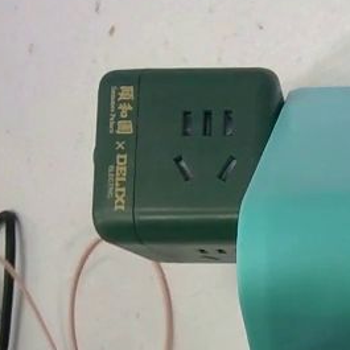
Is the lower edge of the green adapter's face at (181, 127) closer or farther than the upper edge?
closer
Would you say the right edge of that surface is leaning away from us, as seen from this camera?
no
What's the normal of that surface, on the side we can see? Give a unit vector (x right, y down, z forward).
[-0.31, -0.32, -0.90]
